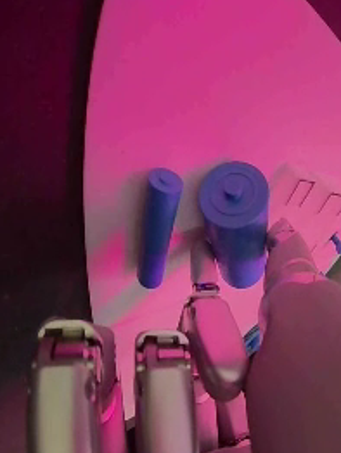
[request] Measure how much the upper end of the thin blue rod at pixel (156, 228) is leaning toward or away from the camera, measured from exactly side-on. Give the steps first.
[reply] Ends: upper (167, 169); lower (147, 288)
Axis, lower to upper (right, down, forward): [0.20, -0.75, -0.63]
Result: Toward the camera by 42 deg
